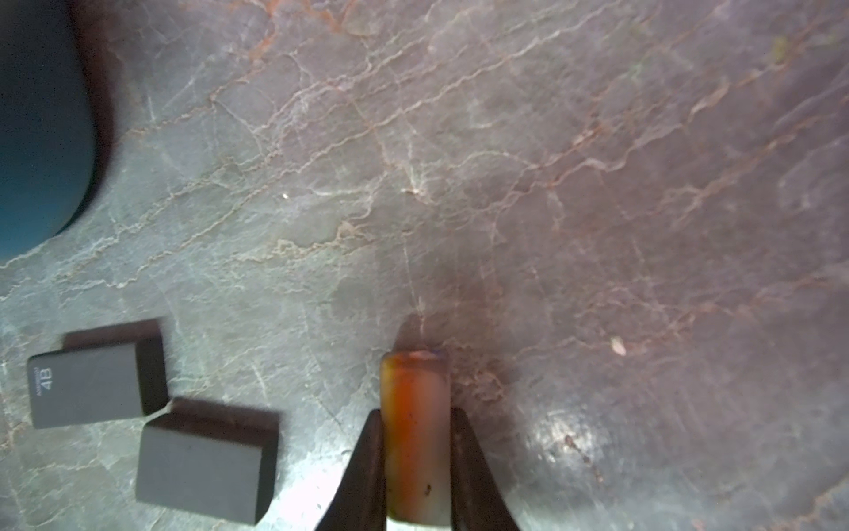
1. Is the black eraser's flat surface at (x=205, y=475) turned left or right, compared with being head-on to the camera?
Left
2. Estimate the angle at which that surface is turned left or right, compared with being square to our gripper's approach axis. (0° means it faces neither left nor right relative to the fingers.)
6° left
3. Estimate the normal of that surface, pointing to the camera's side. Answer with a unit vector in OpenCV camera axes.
[-0.09, 0.02, -1.00]
